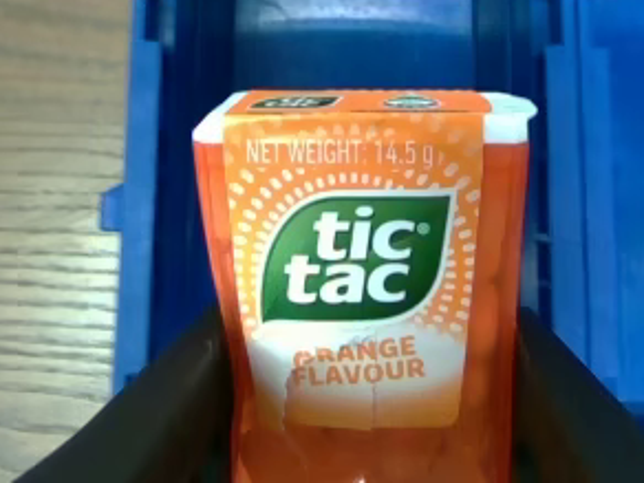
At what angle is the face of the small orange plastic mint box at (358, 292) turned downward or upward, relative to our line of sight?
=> 25 degrees down
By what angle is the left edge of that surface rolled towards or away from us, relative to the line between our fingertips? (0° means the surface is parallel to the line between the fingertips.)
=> 2 degrees towards
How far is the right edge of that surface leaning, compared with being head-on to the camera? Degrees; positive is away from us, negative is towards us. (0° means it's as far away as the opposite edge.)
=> -2
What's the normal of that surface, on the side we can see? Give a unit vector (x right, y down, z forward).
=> x=-0.08, y=0.37, z=-0.93
